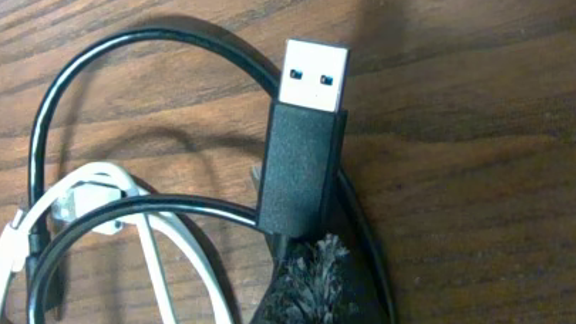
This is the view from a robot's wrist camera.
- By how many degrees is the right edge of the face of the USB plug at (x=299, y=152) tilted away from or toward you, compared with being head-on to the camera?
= 13 degrees toward
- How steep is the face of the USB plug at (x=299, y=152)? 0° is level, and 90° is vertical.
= 16 degrees
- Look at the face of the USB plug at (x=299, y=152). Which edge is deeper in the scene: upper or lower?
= Lower
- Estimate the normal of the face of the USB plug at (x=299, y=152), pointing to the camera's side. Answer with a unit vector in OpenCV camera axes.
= (-0.24, 0.19, -0.95)
